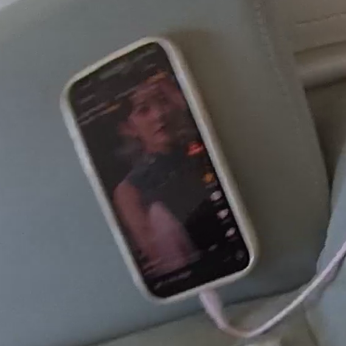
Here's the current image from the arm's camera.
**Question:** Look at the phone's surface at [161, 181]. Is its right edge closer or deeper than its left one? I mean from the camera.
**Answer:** Closer

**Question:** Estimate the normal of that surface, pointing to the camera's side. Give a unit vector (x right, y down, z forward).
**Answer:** (-0.25, 0.07, -0.97)

